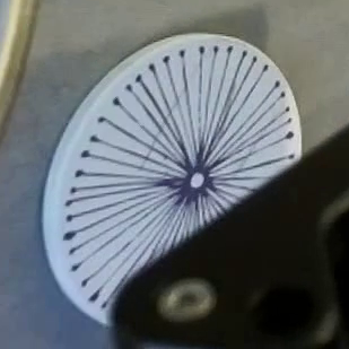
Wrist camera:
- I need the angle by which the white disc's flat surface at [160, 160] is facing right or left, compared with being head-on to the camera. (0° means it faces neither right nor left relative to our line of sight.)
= 35° right
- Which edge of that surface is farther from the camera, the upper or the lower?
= lower
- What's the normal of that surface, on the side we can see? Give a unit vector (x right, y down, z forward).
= x=0.58, y=0.24, z=-0.78
